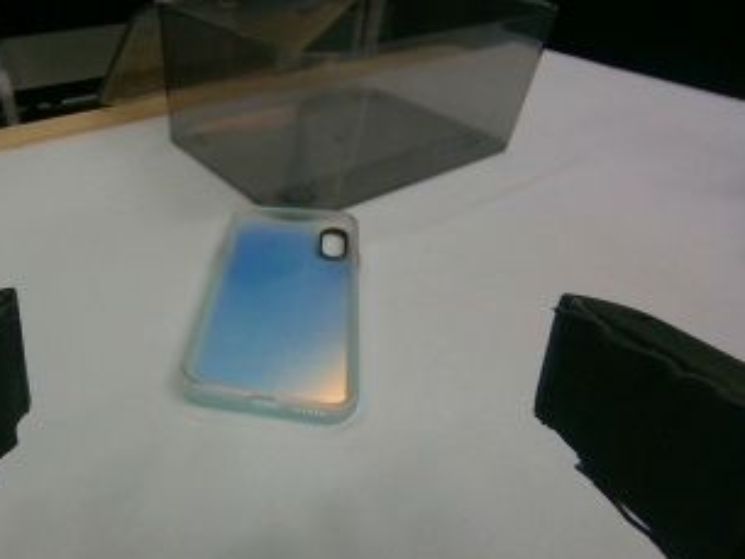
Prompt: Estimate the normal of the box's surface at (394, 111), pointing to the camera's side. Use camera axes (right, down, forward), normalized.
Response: x=0.69, y=0.52, z=-0.51

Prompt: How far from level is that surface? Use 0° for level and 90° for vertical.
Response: 89°

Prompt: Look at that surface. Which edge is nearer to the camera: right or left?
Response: the left edge

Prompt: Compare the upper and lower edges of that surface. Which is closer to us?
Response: the upper edge

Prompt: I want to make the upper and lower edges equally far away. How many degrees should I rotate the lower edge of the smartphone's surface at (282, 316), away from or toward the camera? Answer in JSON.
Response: {"turn": "away", "degrees": 49}

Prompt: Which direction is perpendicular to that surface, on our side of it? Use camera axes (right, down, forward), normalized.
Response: x=0.17, y=-0.79, z=-0.59

